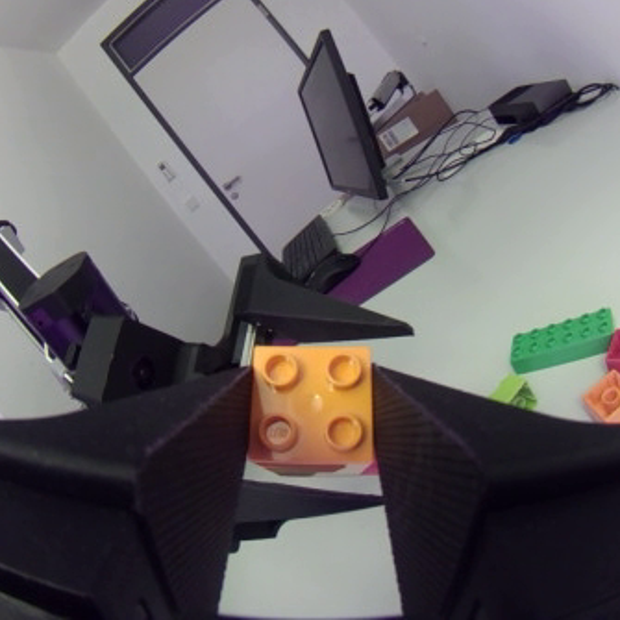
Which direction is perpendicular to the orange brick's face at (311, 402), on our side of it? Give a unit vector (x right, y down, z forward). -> x=-0.01, y=-0.18, z=-0.98
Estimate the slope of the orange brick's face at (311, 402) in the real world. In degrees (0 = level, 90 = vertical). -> 62 deg.
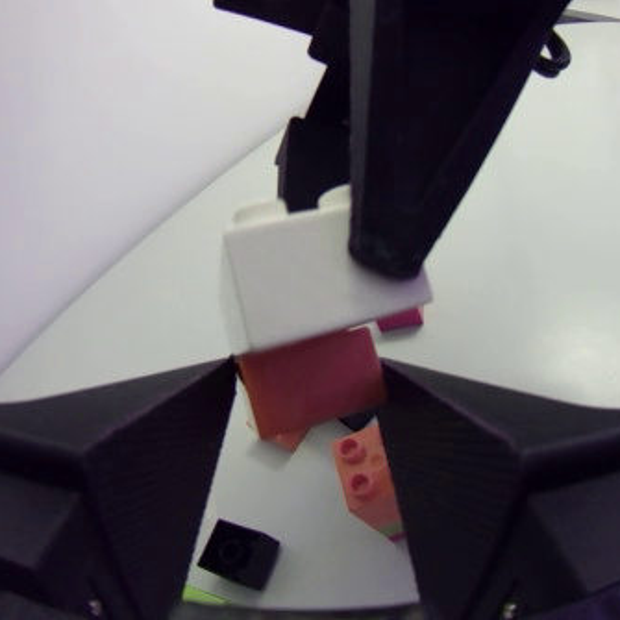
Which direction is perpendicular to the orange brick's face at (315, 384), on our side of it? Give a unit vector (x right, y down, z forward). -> x=0.20, y=0.06, z=-0.98
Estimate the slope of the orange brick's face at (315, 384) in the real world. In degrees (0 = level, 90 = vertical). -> 62 deg.
